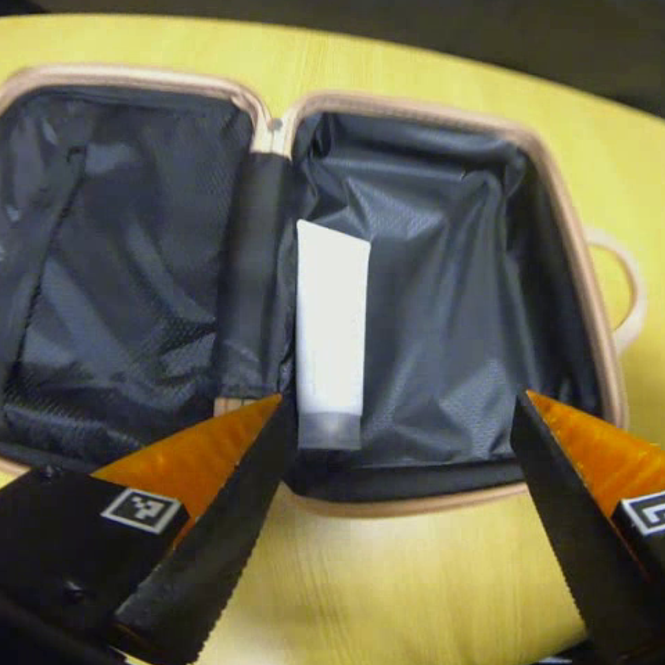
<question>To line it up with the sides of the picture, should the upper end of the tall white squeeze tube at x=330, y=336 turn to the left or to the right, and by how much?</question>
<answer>turn it to the left by 1°</answer>
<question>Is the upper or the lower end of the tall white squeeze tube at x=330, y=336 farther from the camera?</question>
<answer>the upper end</answer>
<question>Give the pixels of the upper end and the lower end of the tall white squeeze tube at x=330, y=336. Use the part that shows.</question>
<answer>x=335, y=222 and x=330, y=449</answer>
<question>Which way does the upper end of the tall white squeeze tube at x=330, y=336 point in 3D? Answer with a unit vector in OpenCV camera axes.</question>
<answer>x=0.03, y=-0.97, z=0.24</answer>
